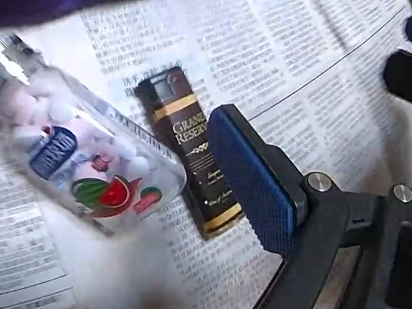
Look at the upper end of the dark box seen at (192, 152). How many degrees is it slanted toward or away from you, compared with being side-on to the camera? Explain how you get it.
Ends: upper (157, 72); lower (223, 232)
Axis, lower to upper (right, down, forward): x=-0.40, y=-0.91, z=-0.14
Result: toward by 7°
